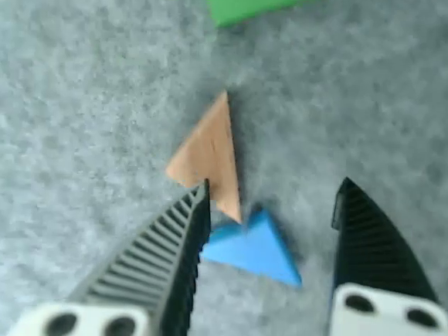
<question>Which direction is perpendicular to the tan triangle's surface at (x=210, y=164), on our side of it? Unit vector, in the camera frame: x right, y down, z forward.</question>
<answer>[-0.05, 0.51, -0.86]</answer>
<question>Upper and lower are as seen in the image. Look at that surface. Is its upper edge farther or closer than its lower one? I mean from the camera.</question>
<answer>closer</answer>
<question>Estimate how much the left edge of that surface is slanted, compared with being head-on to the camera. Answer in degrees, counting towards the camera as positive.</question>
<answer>-5</answer>
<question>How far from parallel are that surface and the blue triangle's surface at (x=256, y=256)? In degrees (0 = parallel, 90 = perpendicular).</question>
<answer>2°</answer>
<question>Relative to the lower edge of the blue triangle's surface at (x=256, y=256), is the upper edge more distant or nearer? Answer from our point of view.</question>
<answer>nearer</answer>
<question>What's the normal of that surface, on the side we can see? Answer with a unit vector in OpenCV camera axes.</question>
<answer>[-0.04, 0.49, -0.87]</answer>
